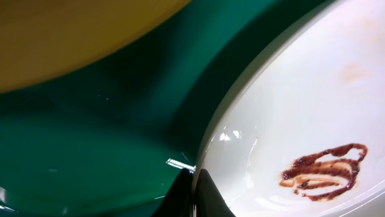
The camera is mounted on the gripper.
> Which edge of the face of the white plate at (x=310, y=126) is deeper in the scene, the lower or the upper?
lower
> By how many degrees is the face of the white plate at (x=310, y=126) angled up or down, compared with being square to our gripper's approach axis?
down by 2°
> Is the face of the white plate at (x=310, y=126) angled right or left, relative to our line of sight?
right
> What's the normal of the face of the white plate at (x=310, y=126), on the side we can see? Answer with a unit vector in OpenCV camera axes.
x=0.18, y=0.46, z=-0.87
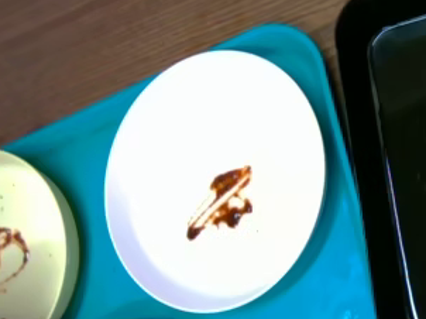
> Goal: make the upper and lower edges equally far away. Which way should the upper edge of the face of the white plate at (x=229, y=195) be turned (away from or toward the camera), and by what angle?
turn it toward the camera by 9°
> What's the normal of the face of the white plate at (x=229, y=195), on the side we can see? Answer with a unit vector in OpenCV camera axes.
x=-0.65, y=-0.19, z=-0.74
